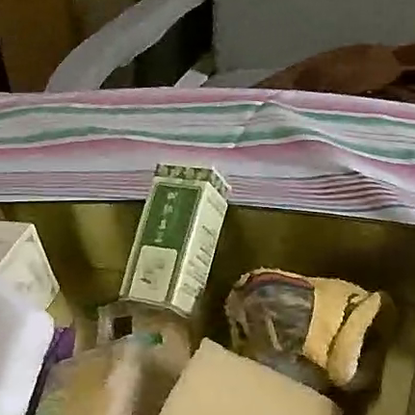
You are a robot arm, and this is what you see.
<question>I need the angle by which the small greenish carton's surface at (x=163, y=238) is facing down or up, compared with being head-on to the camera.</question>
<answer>21 degrees up</answer>
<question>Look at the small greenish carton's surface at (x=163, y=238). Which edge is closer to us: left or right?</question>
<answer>the right edge</answer>
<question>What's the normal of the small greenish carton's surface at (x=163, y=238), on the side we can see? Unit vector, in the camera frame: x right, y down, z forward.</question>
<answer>(-0.31, -0.39, -0.87)</answer>
